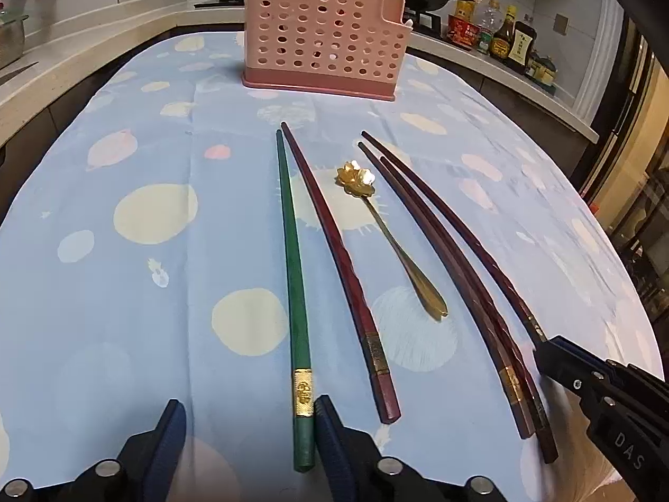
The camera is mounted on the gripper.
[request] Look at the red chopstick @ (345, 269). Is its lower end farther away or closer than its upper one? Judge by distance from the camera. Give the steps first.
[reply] Ends: lower (391, 422); upper (282, 122)
Axis, upper to lower (right, down, forward): [0.27, 0.74, -0.61]
Result: closer
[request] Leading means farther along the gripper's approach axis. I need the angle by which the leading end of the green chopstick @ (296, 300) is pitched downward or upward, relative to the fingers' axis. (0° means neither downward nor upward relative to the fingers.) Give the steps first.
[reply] Ends: upper (278, 129); lower (304, 472)
Axis, lower to upper (right, down, forward): [-0.14, -0.74, 0.66]
Fingers: [-0.27, -0.06, 0.96]
Result: 45 degrees up
